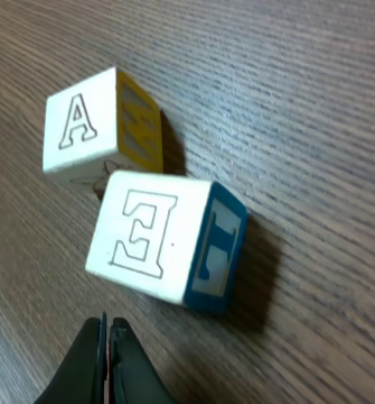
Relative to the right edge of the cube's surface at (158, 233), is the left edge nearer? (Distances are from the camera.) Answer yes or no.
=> No.
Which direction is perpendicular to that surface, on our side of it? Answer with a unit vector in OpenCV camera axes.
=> (-0.41, -0.24, -0.88)
